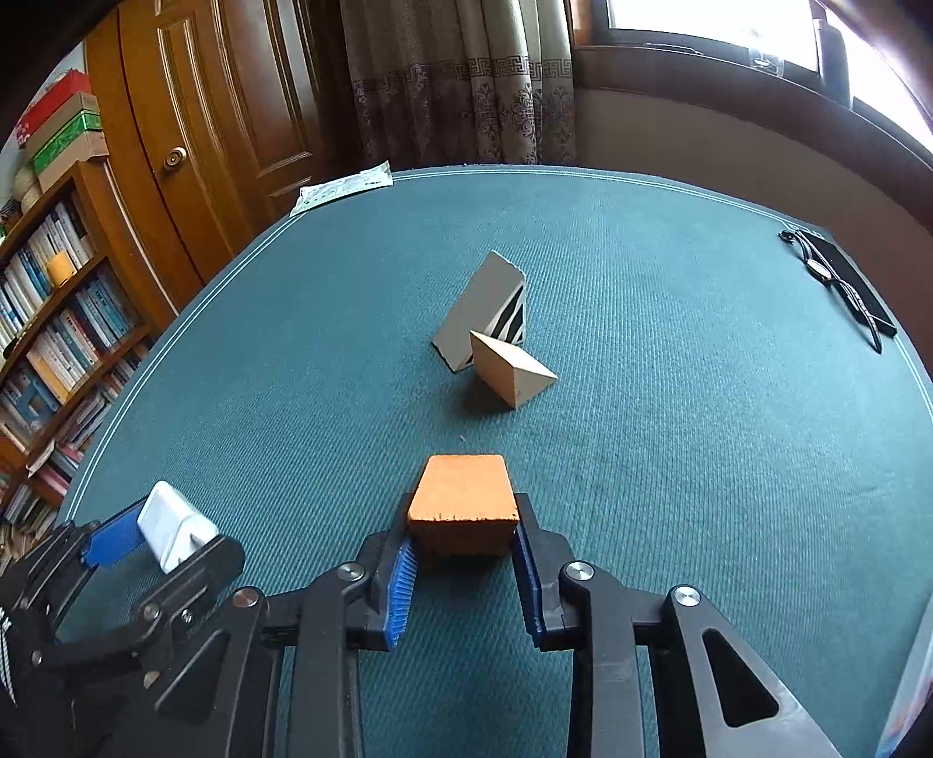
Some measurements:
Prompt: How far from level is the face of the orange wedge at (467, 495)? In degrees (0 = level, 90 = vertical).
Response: 35 degrees

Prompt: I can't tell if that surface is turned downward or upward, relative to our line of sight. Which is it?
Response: up

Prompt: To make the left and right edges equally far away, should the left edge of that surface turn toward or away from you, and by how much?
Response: turn it 6 degrees toward me

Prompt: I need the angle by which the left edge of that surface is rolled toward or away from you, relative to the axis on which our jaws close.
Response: 3 degrees away

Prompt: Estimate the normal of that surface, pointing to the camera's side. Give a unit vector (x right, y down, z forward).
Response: [-0.05, -0.97, -0.25]

